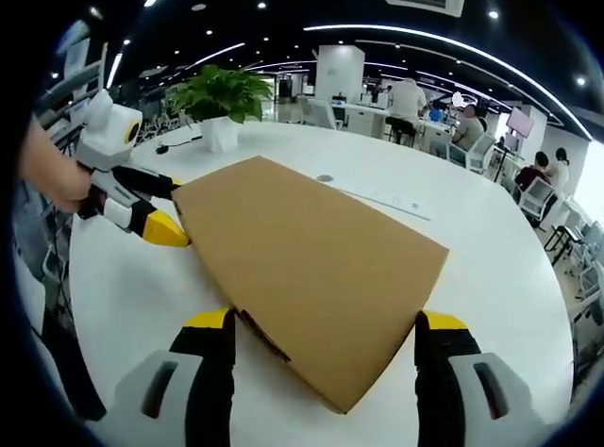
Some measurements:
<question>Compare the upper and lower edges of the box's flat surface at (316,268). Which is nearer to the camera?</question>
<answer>Lower</answer>
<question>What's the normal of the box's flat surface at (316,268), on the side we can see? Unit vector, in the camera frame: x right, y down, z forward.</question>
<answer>x=-0.03, y=-0.76, z=-0.65</answer>
